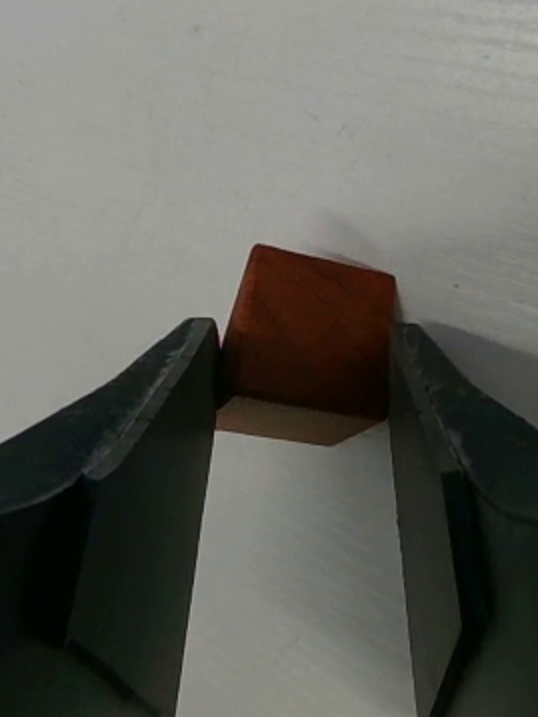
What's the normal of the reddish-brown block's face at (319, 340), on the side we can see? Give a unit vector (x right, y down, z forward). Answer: (0.16, -0.18, -0.97)
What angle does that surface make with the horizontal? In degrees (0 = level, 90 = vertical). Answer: 51 degrees
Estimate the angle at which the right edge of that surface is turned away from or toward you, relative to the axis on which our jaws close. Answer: away from me by 14 degrees
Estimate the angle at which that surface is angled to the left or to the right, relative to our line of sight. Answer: to the right by 13 degrees
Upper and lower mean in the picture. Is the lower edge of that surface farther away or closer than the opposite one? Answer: closer
